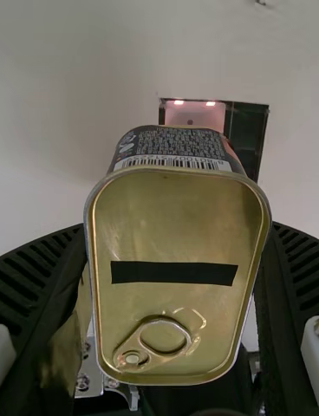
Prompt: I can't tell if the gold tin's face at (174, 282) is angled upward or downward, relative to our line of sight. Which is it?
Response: down

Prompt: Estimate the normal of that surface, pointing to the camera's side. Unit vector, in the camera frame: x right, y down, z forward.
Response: [0.02, 0.38, -0.92]

